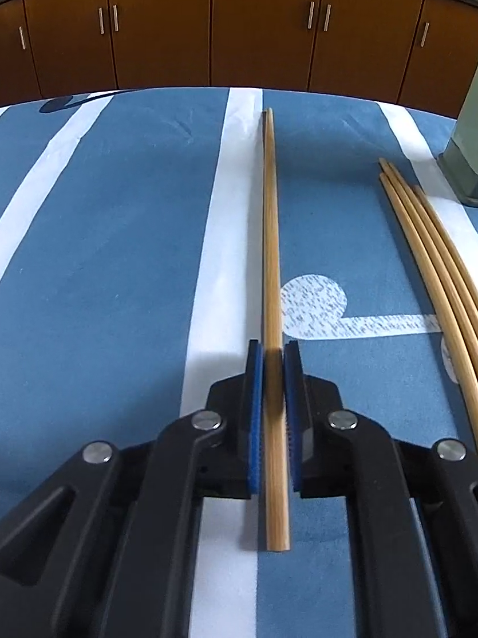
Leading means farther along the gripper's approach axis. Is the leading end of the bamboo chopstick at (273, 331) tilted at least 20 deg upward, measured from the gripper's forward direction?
Yes.
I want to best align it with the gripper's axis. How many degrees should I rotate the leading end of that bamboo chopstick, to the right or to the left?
Turn it 1 deg to the right.
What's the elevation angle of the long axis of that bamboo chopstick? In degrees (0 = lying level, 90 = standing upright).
1 deg.
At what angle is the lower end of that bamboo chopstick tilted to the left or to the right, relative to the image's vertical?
1 deg to the right.
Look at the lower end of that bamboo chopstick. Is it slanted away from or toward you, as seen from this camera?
Toward me.
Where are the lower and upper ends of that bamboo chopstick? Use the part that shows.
(278, 551) and (268, 109)
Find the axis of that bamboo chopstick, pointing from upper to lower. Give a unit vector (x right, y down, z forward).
x=-0.04, y=0.86, z=-0.51
